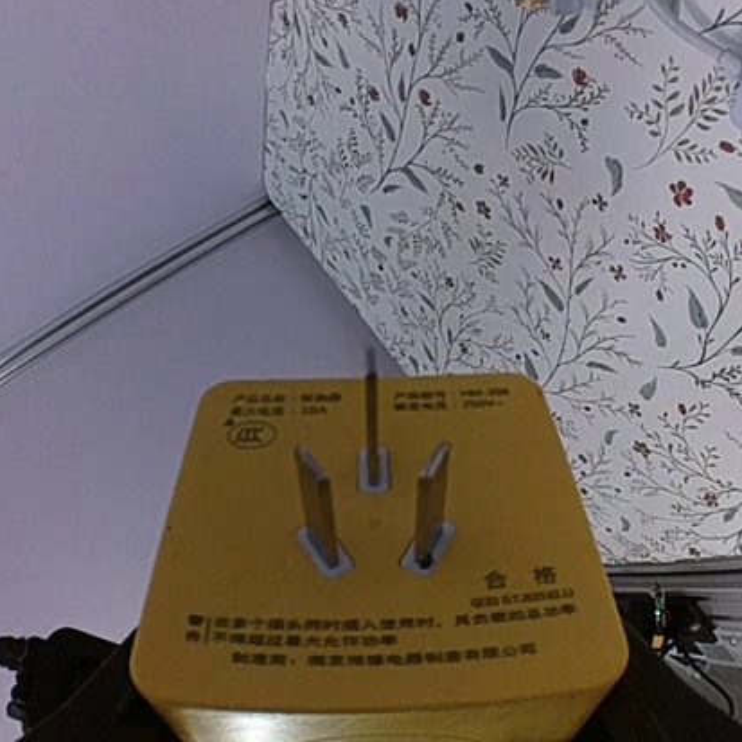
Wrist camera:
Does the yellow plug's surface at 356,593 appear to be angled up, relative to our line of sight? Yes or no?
yes
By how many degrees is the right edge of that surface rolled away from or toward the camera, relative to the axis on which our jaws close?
away from the camera by 1 degree
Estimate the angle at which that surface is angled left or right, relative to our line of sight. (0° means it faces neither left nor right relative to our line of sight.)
left by 1 degree
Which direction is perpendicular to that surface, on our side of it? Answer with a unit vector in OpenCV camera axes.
[-0.01, -0.76, -0.65]
